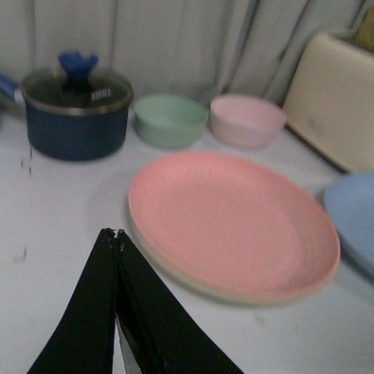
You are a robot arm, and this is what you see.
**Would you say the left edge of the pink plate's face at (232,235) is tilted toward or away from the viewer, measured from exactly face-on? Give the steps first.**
Normal (right, down, forward): x=0.20, y=-0.78, z=-0.59
Result: Toward.

